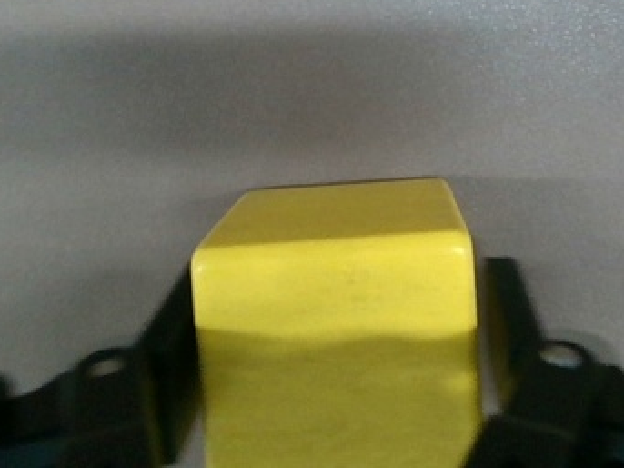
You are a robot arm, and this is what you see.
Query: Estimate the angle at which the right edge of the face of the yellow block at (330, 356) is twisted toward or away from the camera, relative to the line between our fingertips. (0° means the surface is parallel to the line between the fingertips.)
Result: 0°
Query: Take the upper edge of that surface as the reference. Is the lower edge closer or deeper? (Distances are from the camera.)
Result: deeper
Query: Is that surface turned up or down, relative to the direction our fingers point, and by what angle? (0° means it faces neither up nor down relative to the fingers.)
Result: up by 7°
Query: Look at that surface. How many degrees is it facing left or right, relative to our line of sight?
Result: left by 5°
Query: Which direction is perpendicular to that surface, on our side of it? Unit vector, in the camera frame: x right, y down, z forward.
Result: [-0.11, 0.26, -0.96]
